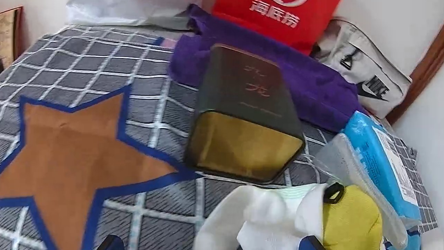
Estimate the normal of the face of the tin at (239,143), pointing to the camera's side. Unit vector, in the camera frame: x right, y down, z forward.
[-0.04, 0.67, -0.74]

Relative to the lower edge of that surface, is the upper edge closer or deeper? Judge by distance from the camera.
closer

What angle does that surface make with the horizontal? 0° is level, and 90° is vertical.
89°

